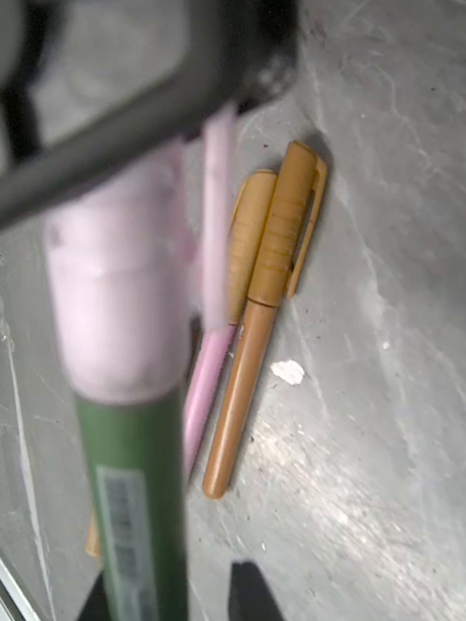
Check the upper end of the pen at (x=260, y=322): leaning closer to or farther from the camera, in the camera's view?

Closer

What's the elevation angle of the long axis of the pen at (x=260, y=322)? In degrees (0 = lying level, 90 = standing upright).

0 deg

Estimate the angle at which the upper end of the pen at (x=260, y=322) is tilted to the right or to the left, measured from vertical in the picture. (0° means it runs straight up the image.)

17 deg right

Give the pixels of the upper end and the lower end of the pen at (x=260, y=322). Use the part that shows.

(x=313, y=146) and (x=209, y=497)

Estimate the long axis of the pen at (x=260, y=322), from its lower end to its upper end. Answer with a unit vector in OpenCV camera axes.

[0.29, -0.94, -0.18]

